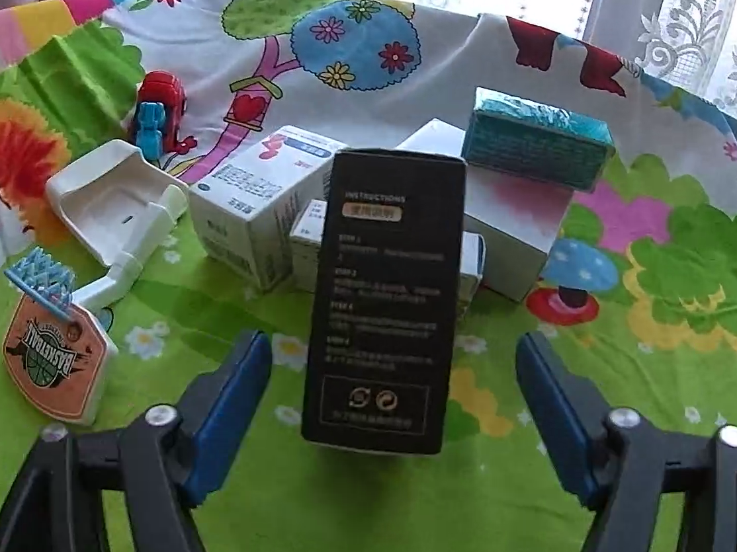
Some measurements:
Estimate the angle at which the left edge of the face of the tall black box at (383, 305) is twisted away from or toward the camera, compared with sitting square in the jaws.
3 degrees away from the camera

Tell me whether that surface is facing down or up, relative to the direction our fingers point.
up

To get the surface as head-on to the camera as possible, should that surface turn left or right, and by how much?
turn it 4 degrees right

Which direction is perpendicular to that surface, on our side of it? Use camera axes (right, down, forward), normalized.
[-0.11, -0.07, -0.99]

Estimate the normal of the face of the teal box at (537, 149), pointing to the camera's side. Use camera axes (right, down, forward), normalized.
[-0.28, 0.72, -0.63]

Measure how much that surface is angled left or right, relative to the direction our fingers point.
16 degrees left

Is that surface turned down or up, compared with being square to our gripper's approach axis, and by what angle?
27 degrees down

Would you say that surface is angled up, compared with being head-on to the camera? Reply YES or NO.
NO

